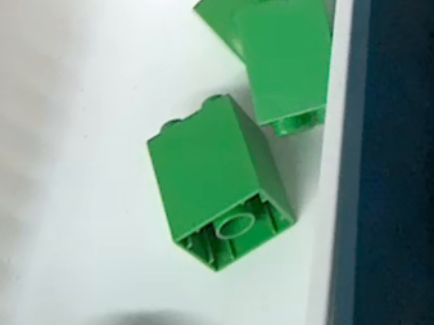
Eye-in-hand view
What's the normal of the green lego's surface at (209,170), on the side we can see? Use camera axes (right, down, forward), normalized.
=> [-0.45, -0.37, -0.81]
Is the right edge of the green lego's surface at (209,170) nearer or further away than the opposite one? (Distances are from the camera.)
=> Nearer
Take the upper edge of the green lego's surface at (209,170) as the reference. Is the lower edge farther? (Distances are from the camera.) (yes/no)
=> No
